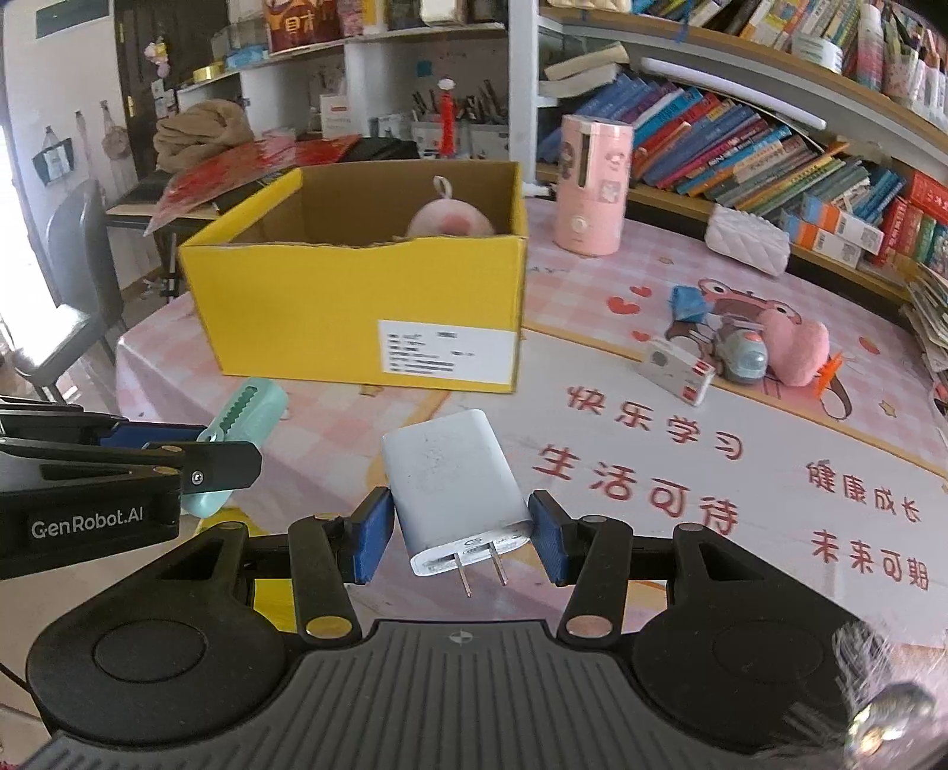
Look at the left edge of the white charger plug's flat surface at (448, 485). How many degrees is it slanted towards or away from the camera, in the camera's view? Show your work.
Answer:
Normal (right, down, forward): [-0.03, -0.69, -0.72]
Result: away by 5 degrees
